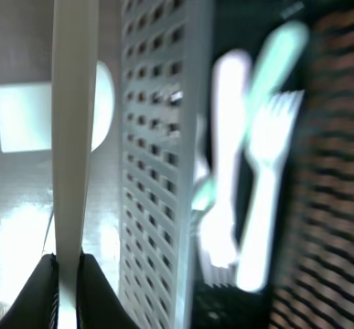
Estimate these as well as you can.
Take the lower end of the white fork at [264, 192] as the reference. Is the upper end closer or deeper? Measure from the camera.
Closer.
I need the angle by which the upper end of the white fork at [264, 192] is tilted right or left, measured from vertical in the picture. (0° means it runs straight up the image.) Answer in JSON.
{"direction": "right", "degrees": 8}
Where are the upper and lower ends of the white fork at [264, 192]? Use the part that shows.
[278, 91] and [249, 291]
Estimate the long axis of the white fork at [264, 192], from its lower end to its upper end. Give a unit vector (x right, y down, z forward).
[0.06, -0.97, -0.25]
